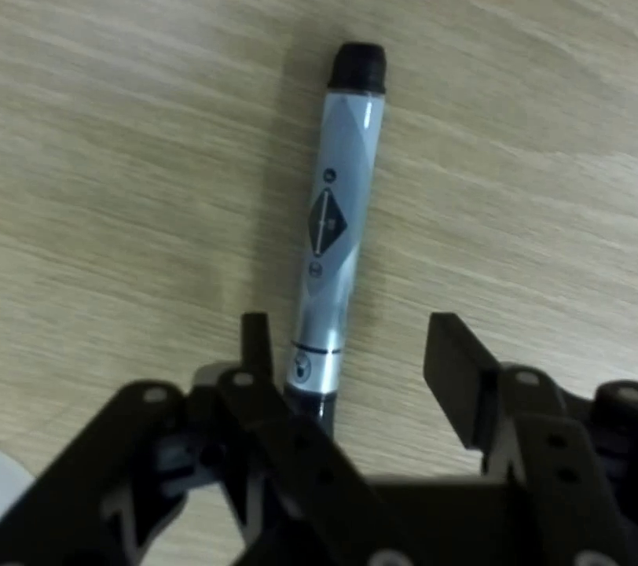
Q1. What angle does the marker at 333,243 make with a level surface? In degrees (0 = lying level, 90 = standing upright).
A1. 1°

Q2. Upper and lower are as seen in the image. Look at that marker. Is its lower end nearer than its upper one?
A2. no

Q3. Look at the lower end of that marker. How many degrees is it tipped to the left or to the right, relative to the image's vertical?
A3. to the left by 9°

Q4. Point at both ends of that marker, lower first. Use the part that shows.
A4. 304,430 and 364,43

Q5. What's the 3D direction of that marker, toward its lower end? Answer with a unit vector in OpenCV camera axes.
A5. (-0.14, 0.95, 0.28)

